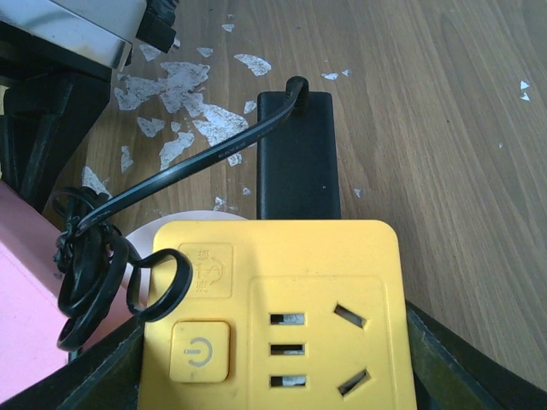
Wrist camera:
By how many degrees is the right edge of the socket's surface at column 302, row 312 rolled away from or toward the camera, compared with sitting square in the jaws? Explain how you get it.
Normal (right, down, forward): (0.02, -0.30, -0.95)
Line between the fingertips: (1.00, -0.01, -0.01)
Result: away by 2°
